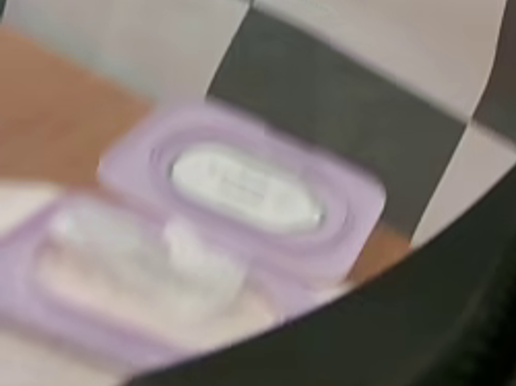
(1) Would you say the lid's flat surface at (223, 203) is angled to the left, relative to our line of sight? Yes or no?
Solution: no
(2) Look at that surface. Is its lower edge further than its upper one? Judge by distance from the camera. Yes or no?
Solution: no
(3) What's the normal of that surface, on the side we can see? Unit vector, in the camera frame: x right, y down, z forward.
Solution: x=0.28, y=-0.67, z=-0.69
